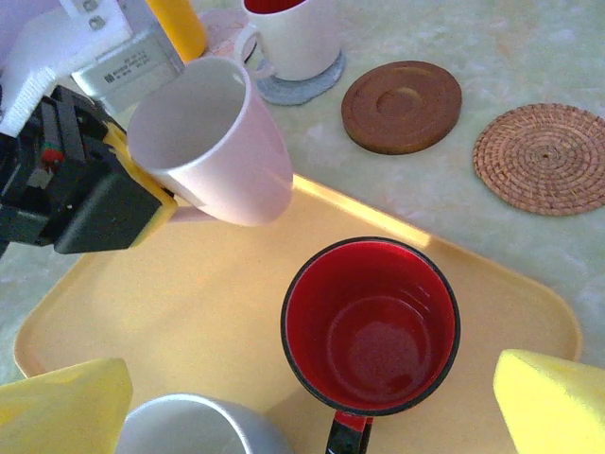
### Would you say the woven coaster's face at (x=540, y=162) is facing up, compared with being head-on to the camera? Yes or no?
Yes

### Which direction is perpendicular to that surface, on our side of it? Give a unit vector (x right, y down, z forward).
[-0.26, -0.46, -0.85]

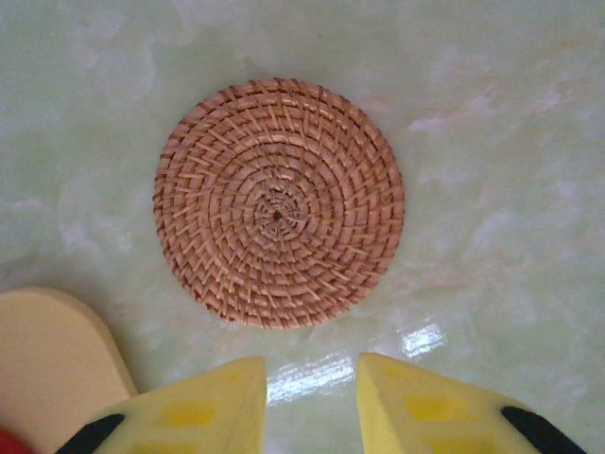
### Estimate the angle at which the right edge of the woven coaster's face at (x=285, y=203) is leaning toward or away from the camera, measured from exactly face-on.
Toward by 4 degrees

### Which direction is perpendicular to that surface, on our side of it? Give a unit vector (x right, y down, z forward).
[-0.02, 0.16, -0.99]

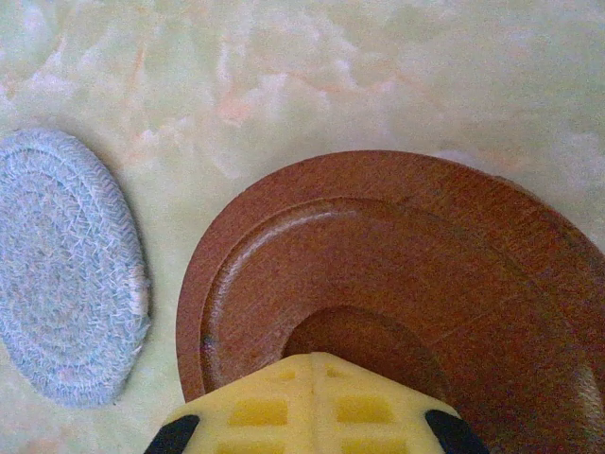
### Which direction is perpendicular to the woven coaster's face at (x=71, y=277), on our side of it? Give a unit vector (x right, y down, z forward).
[-0.45, 0.14, -0.88]

